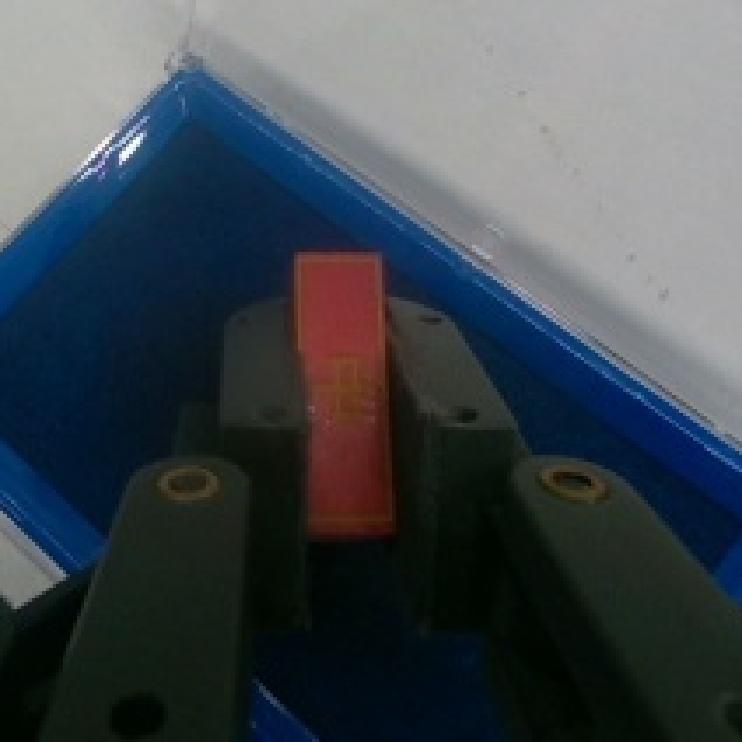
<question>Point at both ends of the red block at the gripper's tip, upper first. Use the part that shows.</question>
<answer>(329, 251) and (359, 538)</answer>
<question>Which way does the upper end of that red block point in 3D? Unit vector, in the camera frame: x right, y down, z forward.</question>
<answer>(-0.11, -0.96, 0.27)</answer>
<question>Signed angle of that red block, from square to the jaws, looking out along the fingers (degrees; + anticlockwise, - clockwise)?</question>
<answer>5</answer>
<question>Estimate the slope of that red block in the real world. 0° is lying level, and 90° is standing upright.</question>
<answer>3°</answer>
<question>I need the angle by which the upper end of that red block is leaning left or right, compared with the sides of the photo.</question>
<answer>6° left</answer>
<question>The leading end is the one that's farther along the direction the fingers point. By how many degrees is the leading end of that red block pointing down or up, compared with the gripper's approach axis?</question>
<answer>52° up</answer>
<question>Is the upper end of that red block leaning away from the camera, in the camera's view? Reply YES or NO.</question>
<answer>YES</answer>
